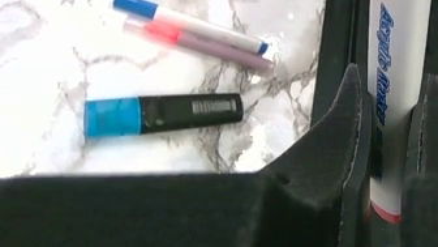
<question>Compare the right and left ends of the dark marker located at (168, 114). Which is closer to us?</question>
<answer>left</answer>
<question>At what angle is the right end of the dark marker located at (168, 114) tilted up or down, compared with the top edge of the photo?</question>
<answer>up by 5 deg</answer>
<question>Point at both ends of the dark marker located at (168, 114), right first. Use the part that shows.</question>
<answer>(242, 108) and (84, 120)</answer>
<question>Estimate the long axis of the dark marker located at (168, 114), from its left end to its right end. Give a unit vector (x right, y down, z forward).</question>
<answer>x=0.95, y=-0.06, z=0.29</answer>
